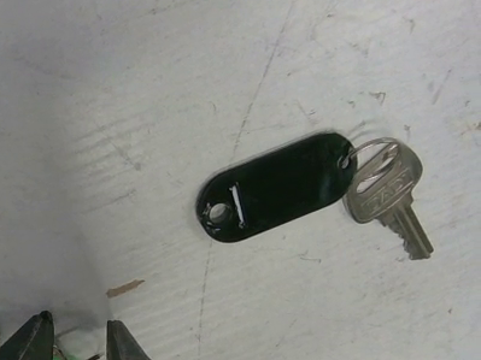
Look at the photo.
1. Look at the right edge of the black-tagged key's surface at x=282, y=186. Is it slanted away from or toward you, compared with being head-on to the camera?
Away.
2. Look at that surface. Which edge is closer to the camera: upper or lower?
Upper.
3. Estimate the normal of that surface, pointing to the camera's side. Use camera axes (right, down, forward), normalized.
[0.40, 0.25, -0.88]
